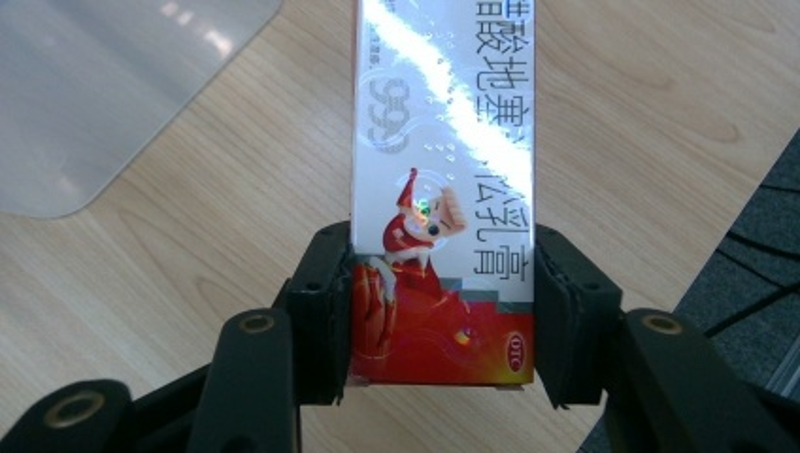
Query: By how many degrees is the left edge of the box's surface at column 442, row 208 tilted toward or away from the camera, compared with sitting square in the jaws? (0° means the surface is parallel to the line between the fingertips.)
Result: away by 3°
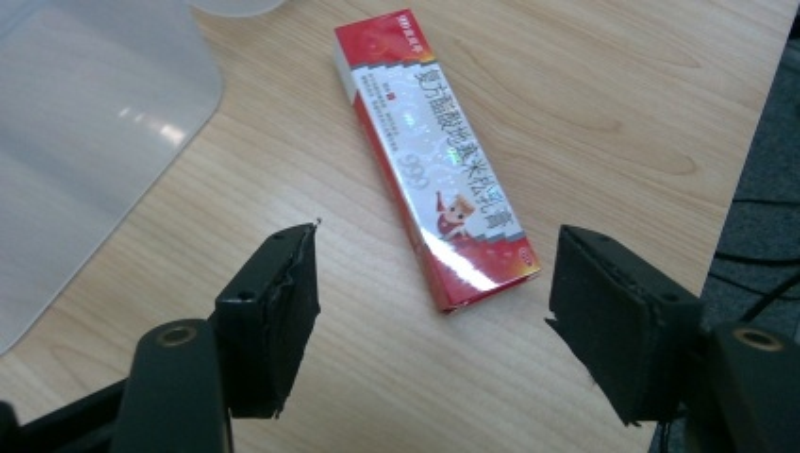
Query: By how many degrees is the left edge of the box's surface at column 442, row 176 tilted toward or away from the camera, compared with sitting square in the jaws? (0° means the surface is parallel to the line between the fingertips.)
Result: toward by 1°
